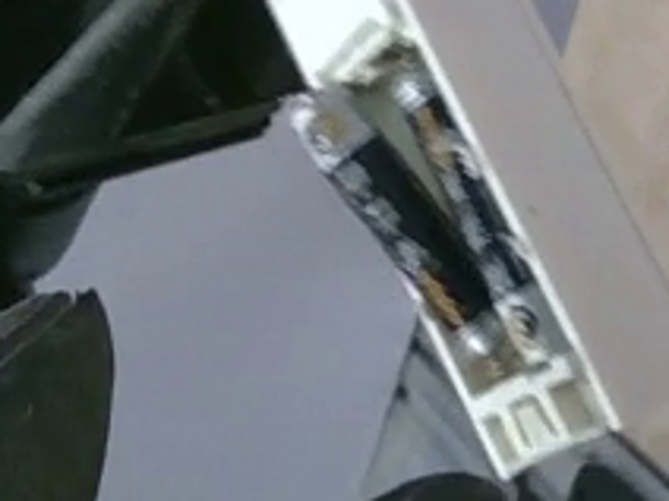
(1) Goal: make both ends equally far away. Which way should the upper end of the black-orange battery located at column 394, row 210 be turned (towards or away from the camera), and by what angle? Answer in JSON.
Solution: {"turn": "towards", "degrees": 4}
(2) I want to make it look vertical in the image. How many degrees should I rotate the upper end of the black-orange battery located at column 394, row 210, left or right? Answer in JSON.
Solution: {"turn": "right", "degrees": 36}
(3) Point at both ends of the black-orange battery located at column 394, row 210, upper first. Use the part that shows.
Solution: column 310, row 93 and column 478, row 326
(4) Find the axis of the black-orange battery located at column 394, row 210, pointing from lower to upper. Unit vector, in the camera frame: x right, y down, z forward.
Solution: [-0.58, -0.81, 0.07]
